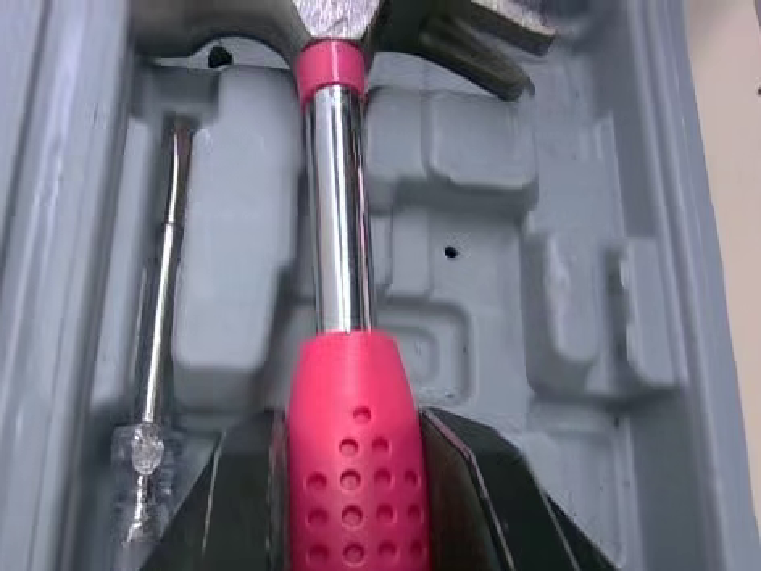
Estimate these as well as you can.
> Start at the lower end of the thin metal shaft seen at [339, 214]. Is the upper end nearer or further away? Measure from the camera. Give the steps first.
Ends: upper [332, 86]; lower [346, 331]
Axis, lower to upper (right, down, forward): x=-0.06, y=-0.98, z=0.21
Result: Further away
